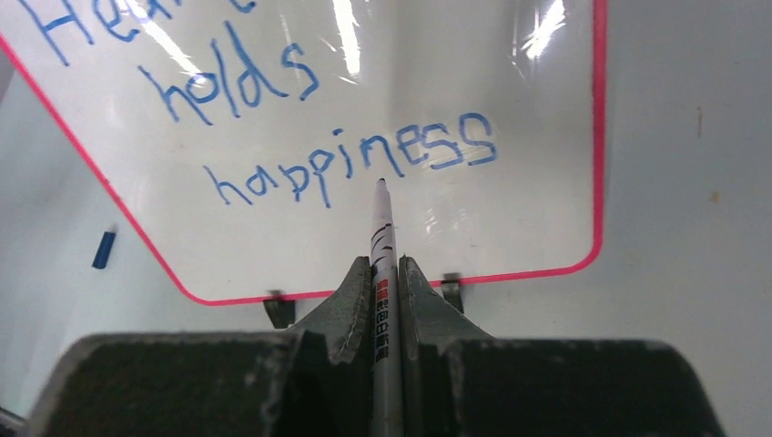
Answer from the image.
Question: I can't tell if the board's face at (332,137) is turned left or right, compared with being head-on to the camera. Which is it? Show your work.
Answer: Normal (right, down, forward): x=-0.16, y=0.56, z=-0.82
Result: left

